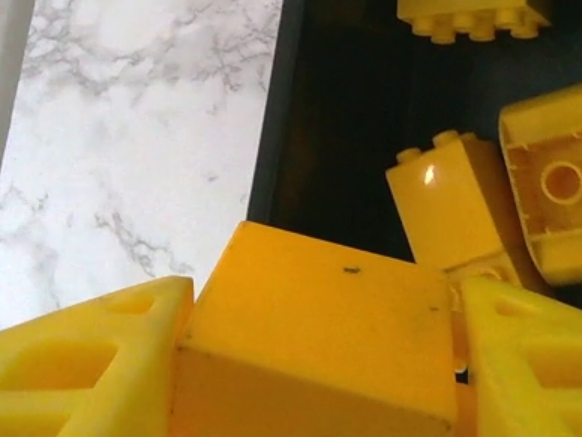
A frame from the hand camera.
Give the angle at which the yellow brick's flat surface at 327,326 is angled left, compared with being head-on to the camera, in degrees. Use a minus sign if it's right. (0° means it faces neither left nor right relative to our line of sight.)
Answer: -7
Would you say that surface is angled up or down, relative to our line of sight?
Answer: up
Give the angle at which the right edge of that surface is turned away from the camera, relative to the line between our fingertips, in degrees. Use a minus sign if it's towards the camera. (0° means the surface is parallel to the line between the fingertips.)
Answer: 4
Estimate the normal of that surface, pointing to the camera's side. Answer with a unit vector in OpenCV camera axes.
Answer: (0.05, -0.80, -0.60)
